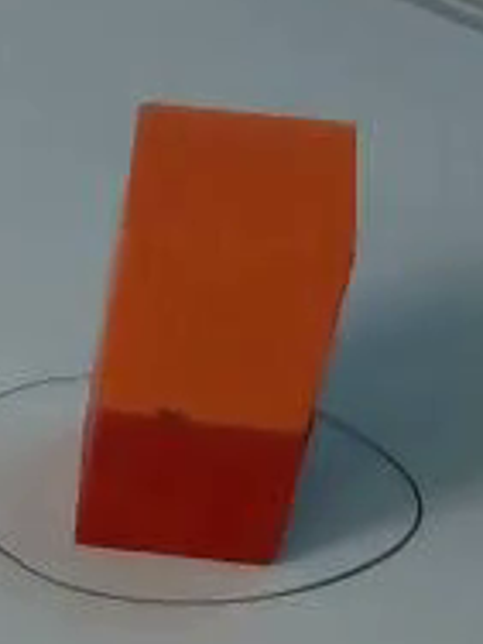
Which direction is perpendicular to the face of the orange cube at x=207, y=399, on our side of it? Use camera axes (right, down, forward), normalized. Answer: x=-0.05, y=0.63, z=-0.78
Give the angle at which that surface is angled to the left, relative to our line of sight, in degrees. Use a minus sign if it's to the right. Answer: 5
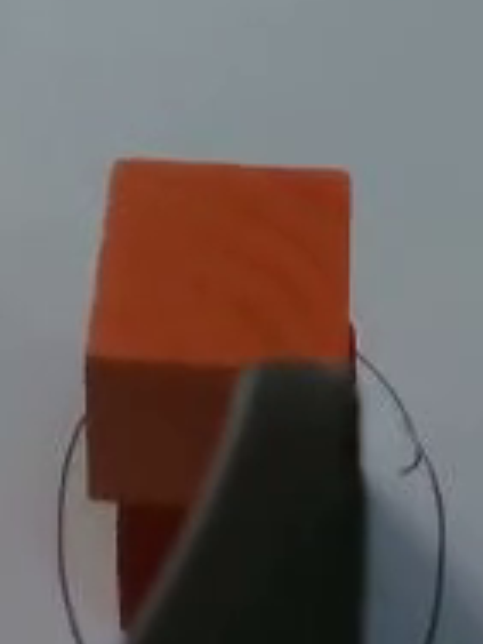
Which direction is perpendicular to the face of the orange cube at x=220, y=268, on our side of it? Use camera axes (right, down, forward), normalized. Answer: x=-0.01, y=-0.60, z=-0.80
